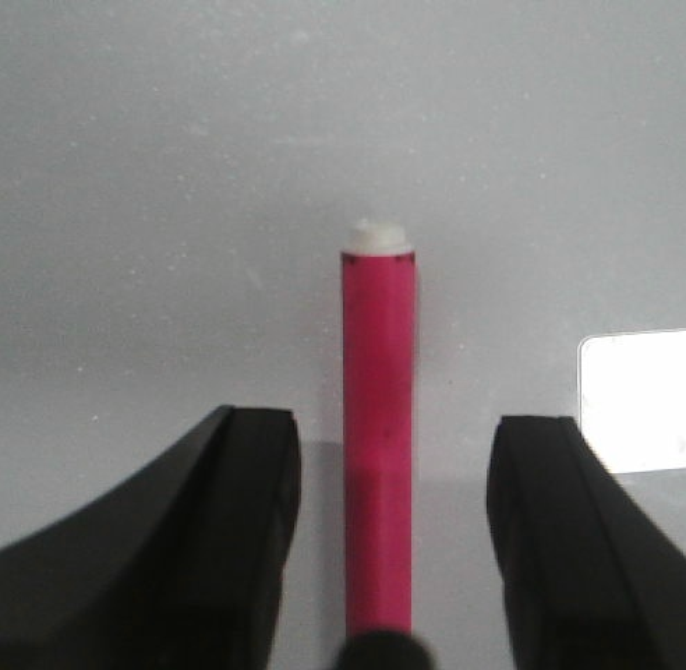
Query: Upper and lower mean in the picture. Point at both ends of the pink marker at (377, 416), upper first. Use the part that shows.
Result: (378, 221) and (376, 634)
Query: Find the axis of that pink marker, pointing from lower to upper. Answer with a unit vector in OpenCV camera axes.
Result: x=-0.01, y=-0.97, z=-0.24
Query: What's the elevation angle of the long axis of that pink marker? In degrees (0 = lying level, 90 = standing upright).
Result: 1°.
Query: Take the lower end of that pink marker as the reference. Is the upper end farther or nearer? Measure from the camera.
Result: Nearer.
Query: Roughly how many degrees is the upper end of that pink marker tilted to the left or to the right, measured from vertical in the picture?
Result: 0°.
